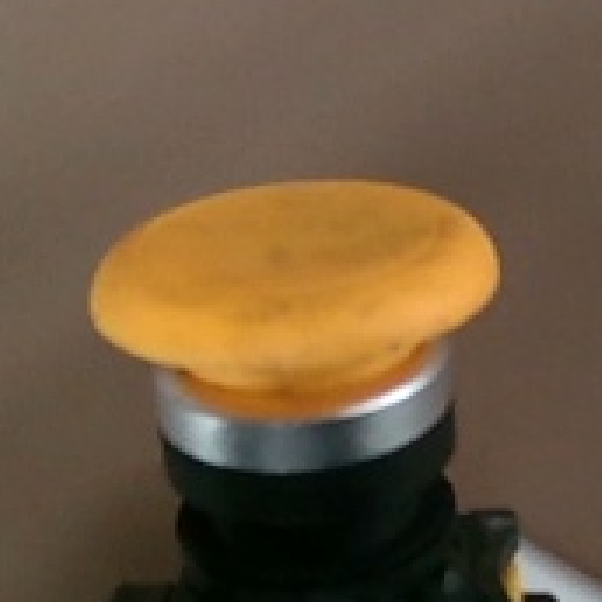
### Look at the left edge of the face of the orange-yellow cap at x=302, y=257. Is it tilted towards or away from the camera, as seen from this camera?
Away.

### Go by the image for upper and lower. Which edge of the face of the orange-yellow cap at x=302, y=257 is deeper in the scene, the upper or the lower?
Upper.

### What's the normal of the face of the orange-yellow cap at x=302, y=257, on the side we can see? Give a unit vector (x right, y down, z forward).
x=-0.09, y=-0.88, z=-0.47

